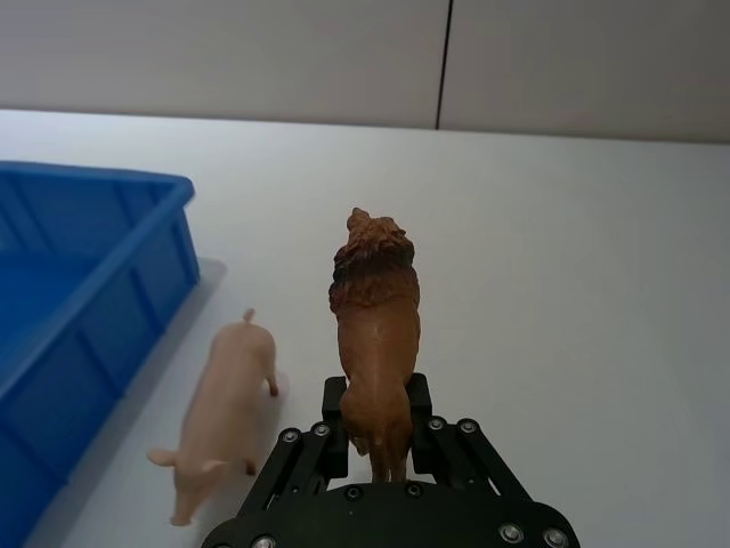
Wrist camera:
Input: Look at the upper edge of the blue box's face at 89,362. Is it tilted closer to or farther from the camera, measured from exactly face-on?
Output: closer to the camera
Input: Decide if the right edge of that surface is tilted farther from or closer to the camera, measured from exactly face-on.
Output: farther from the camera
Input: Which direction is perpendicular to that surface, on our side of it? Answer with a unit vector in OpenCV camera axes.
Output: x=0.99, y=0.16, z=-0.05
